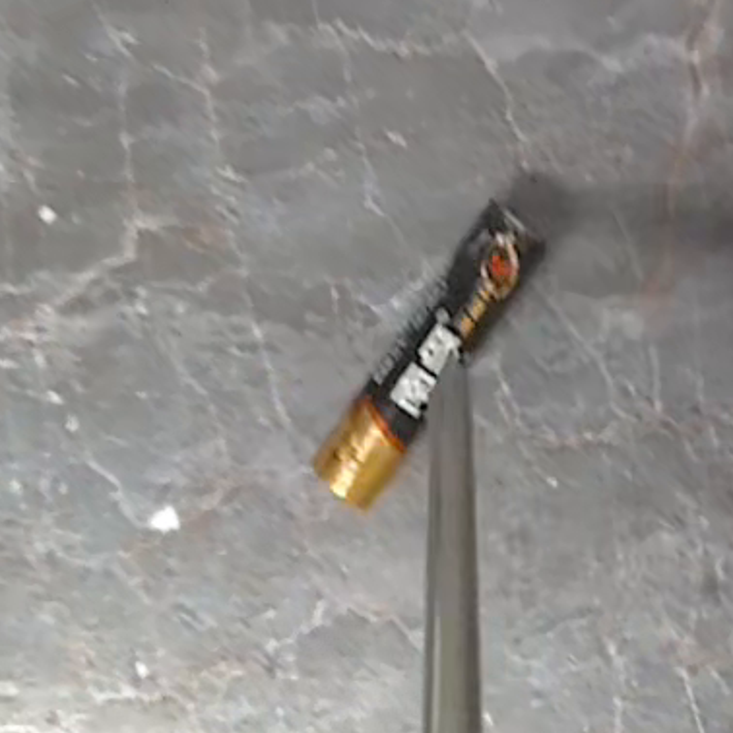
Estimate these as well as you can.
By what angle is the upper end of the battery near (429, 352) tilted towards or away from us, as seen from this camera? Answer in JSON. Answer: {"direction": "towards", "degrees": 3}
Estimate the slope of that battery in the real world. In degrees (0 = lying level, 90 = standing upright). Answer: 9 degrees
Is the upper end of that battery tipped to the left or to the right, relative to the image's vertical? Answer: right
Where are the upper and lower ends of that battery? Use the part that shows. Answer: (521, 217) and (335, 492)
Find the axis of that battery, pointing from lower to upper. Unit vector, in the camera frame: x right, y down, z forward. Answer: [0.59, -0.81, -0.09]
